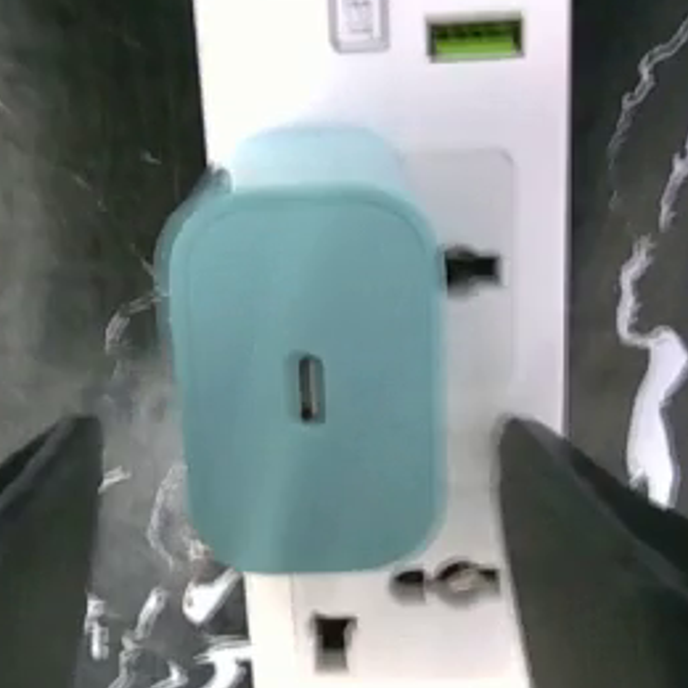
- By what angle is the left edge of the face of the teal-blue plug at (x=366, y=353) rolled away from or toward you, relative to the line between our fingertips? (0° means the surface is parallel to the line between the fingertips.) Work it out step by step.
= Normal (right, down, forward): x=0.00, y=0.32, z=-0.95
Line between the fingertips: x=1.00, y=-0.01, z=0.03
Result: 2 deg away
